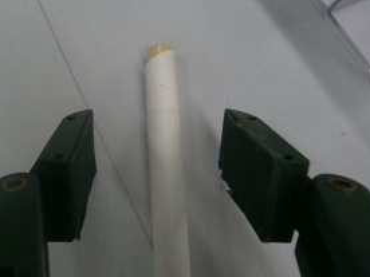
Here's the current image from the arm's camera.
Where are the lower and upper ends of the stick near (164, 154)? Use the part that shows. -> (172, 276) and (158, 44)
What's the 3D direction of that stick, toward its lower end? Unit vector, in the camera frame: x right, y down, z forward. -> [0.07, 0.99, -0.10]
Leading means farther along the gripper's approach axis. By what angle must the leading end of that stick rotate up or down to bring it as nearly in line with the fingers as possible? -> turn it down by 61°
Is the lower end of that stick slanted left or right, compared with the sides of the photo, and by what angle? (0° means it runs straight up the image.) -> right by 3°
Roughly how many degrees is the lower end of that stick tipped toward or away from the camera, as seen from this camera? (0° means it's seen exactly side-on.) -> toward by 3°
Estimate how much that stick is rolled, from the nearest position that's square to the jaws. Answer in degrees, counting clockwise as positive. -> -3
